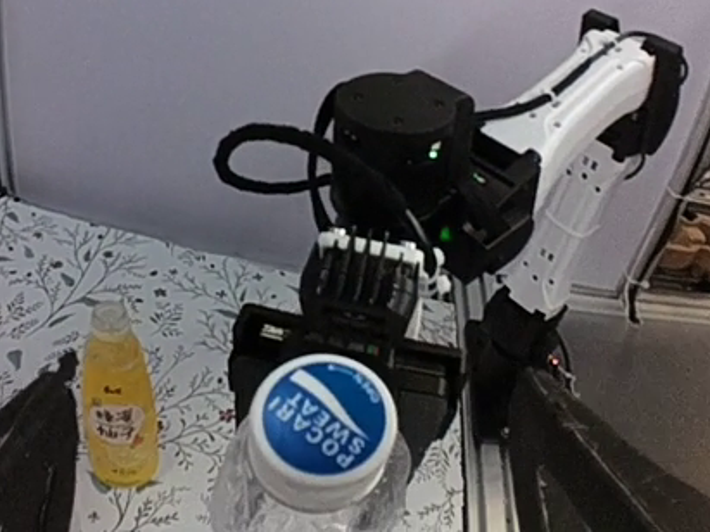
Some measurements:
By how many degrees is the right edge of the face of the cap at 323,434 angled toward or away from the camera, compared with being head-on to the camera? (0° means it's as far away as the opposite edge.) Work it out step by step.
Normal (right, down, forward): (0.15, -0.39, -0.91)
Result: Away from the camera by 6°.

